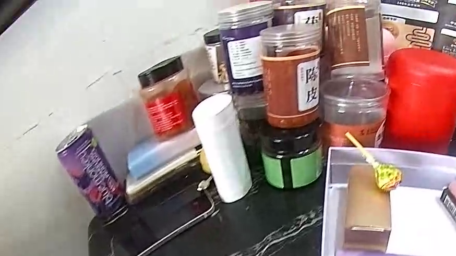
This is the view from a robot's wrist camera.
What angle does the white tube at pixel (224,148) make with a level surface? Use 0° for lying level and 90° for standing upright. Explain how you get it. Ends: upper (210,96); lower (239,199)
Axis, lower to upper (right, down, forward): [-0.25, -0.85, -0.47]
Up: [-0.25, -0.85, -0.47]
Result: 90°.
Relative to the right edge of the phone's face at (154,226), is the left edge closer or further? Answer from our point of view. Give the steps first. Normal (right, down, forward): [-0.26, -0.85, -0.45]
Result: Further.
